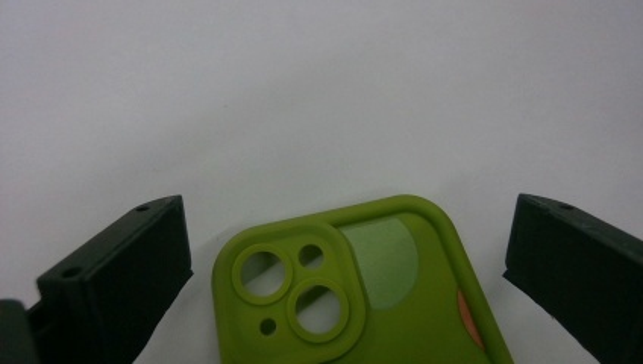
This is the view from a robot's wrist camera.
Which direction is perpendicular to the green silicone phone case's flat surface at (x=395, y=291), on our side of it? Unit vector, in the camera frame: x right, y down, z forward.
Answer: x=0.08, y=-0.42, z=-0.90
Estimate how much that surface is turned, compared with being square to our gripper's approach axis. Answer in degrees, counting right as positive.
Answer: 6
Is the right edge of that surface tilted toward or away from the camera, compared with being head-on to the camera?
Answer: Away
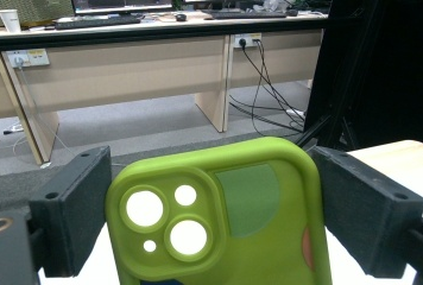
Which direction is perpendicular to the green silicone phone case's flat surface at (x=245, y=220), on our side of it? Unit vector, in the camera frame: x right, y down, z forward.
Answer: x=0.09, y=0.08, z=-0.99
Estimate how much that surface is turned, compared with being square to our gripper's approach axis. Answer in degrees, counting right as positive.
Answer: 0
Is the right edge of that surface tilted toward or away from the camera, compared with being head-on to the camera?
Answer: Away
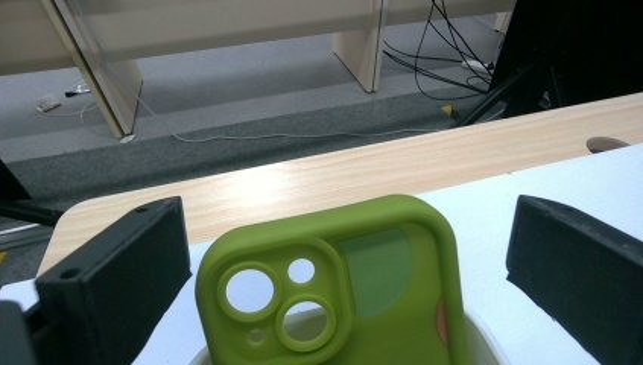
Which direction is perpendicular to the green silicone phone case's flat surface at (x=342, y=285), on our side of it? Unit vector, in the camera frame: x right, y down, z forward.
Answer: x=0.14, y=0.13, z=-0.98
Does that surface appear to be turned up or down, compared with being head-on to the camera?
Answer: Down
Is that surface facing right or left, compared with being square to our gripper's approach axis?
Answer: Right
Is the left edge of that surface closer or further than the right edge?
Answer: Closer
